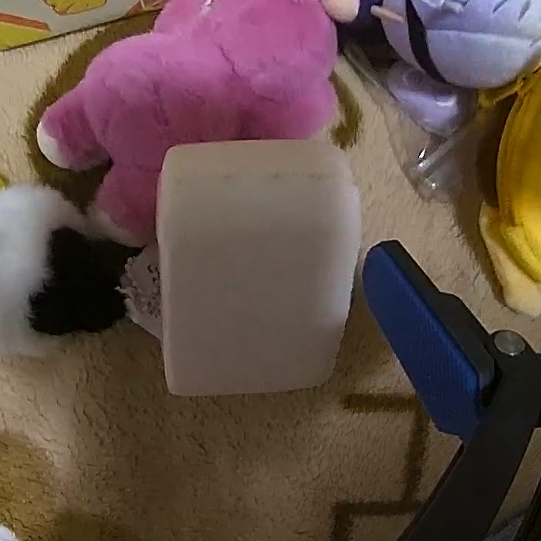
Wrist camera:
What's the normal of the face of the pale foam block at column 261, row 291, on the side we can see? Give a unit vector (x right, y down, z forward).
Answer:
x=0.12, y=0.48, z=-0.87
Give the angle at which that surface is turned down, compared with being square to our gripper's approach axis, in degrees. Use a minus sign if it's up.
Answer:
-7
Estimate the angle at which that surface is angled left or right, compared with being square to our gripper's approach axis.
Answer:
Left by 6°
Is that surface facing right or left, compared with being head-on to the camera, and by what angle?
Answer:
Right by 7°
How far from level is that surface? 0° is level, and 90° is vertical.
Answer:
31°
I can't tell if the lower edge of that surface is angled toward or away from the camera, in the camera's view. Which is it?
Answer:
Away from the camera
